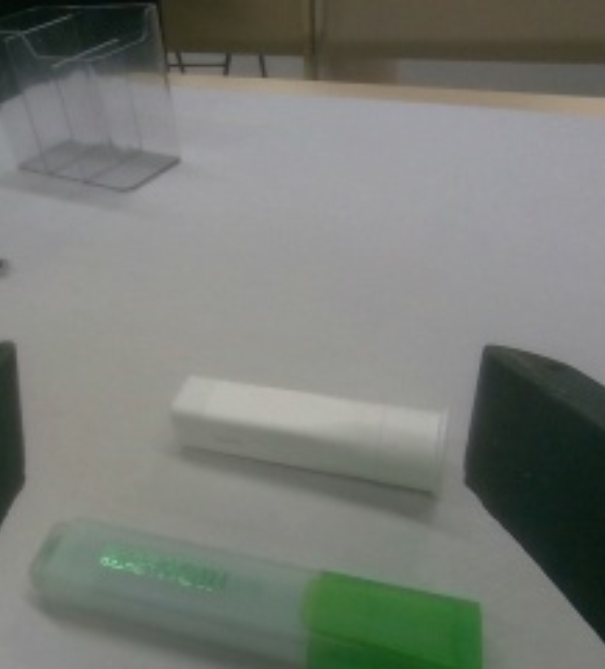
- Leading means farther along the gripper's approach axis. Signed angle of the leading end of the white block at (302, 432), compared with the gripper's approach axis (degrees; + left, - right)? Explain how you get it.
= Ends: left (171, 407); right (445, 458)
Axis, right to left (right, down, forward): (-0.96, -0.12, 0.26)
Fingers: (-0.18, -0.31, 0.93)
Result: 63
